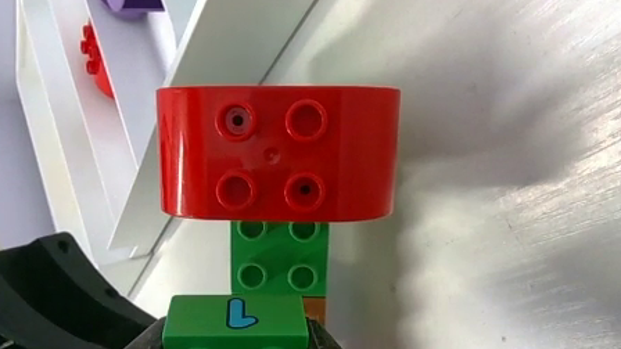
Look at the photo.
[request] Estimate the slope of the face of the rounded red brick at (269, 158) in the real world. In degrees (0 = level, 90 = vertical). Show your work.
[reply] Normal (right, down, forward): [0.00, 0.15, -0.99]
Up: [-0.80, 0.14, -0.58]
Result: 54°.
